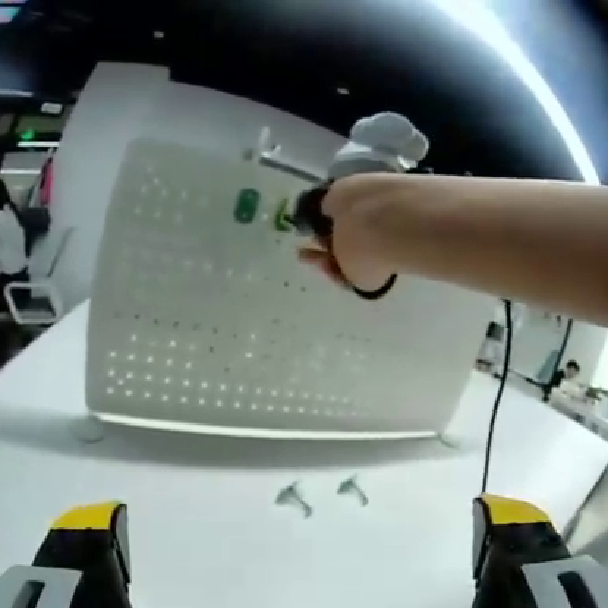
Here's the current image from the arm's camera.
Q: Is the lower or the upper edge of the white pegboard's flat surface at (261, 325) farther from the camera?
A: the lower edge
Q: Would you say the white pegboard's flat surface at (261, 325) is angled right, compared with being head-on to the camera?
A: yes
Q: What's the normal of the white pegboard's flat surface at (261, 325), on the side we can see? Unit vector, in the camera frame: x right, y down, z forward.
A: x=0.38, y=0.20, z=-0.90
